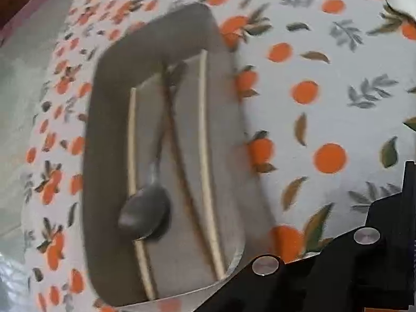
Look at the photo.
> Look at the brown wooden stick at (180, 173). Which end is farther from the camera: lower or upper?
upper
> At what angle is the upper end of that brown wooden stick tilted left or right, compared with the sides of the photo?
14 degrees left
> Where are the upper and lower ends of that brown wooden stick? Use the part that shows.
(163, 63) and (217, 279)
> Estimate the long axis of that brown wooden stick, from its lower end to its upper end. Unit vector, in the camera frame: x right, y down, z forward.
x=-0.23, y=-0.80, z=0.56
